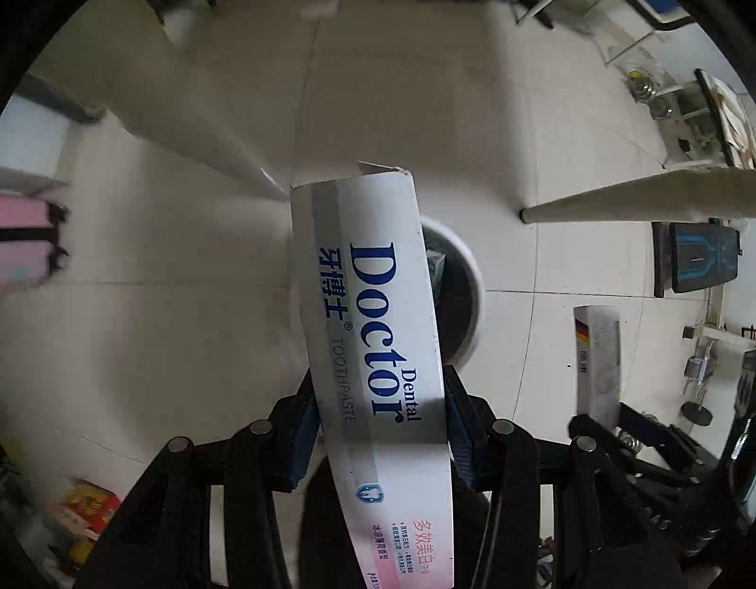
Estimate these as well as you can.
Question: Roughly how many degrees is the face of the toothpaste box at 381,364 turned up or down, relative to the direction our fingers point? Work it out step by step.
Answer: Normal (right, down, forward): x=-0.02, y=0.00, z=-1.00
Fingers: x=-0.01, y=-0.26, z=0.97
Result: 15 degrees up

